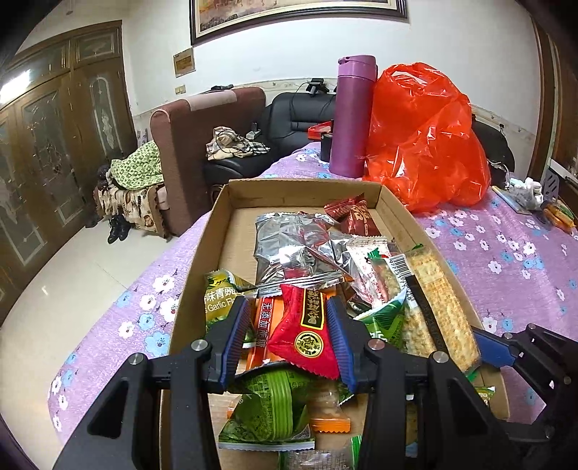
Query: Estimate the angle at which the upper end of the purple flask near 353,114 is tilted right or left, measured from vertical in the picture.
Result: right by 6°
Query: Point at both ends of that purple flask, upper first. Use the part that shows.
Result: 357,53 and 345,176
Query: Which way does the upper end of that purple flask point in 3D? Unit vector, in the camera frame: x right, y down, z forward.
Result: (0.05, -0.86, -0.51)
